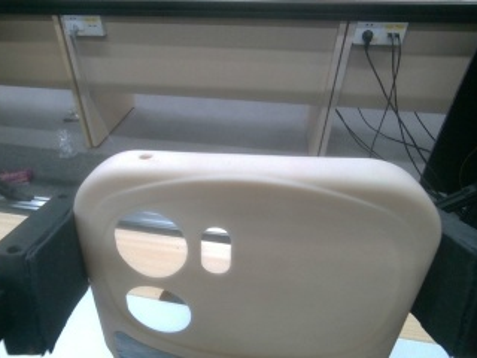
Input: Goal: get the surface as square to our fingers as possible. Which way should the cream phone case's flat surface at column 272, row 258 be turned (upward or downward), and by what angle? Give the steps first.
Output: Normal (right, down, forward): x=-0.07, y=0.36, z=-0.93
Fingers: x=-0.11, y=-0.31, z=0.95
Result: turn it up by 4 degrees
